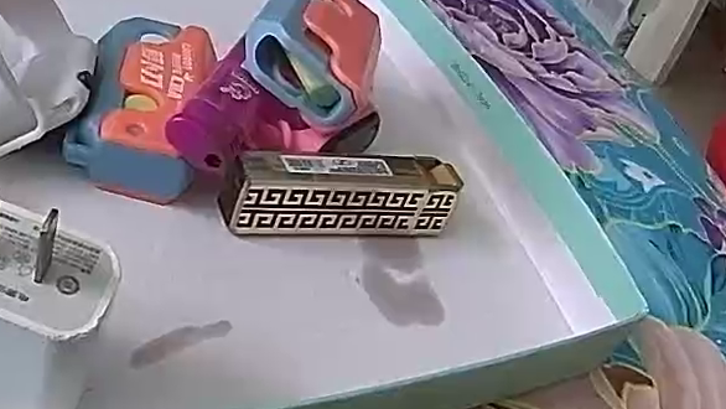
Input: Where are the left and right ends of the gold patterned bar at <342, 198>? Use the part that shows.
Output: <220, 201> and <463, 195>
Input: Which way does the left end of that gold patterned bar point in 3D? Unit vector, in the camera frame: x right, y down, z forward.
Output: (-0.84, 0.03, -0.53)
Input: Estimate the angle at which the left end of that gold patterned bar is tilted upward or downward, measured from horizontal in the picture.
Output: 1° downward
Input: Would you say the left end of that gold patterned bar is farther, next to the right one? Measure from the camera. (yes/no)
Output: No
